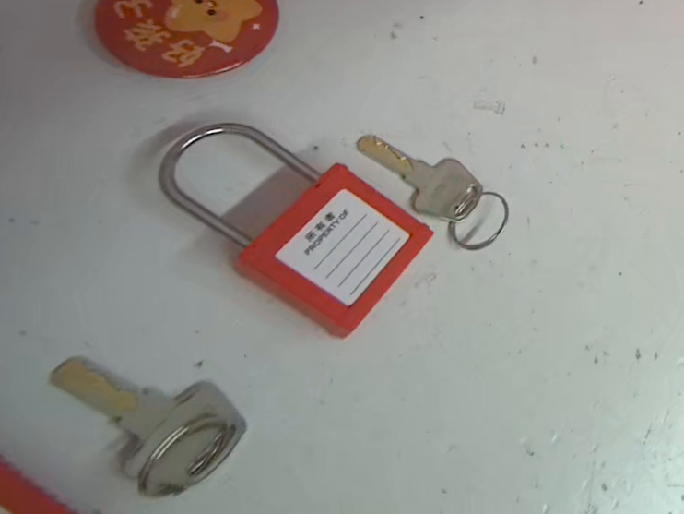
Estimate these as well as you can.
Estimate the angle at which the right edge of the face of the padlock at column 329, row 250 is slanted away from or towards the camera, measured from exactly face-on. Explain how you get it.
Normal (right, down, forward): x=0.11, y=-0.17, z=-0.98
Result: Away from the camera by 6 deg.
